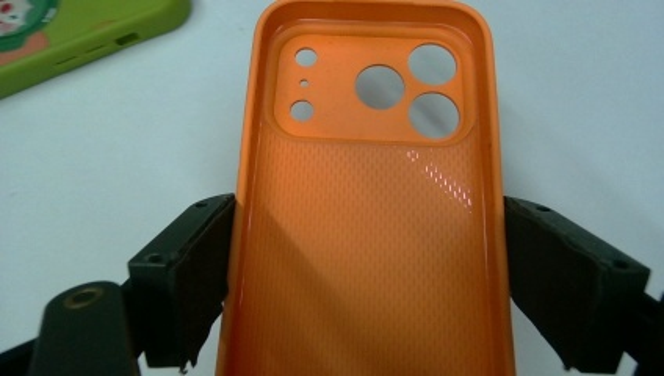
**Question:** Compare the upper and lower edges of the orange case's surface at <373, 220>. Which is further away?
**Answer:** Upper

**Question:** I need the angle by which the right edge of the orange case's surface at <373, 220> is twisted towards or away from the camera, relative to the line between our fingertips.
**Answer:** Towards by 1°

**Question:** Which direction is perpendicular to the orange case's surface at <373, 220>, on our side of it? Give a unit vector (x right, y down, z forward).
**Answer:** x=0.00, y=-0.24, z=-0.97

